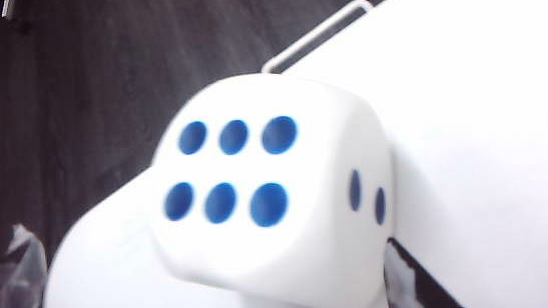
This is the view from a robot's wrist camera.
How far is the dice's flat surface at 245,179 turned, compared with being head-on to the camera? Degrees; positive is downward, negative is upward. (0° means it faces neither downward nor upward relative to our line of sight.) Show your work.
Normal (right, down, forward): (-0.42, -0.31, -0.85)
Result: -18
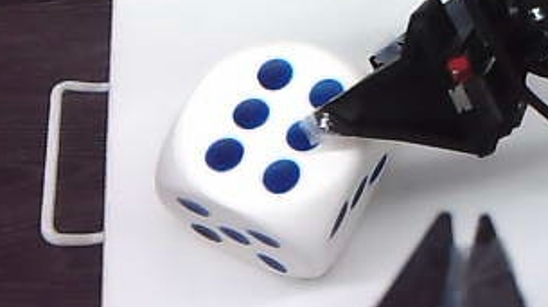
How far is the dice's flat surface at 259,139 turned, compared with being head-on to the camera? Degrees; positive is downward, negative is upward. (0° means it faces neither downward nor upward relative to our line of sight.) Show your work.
Normal (right, down, forward): (-0.10, -0.38, -0.92)
Result: -24
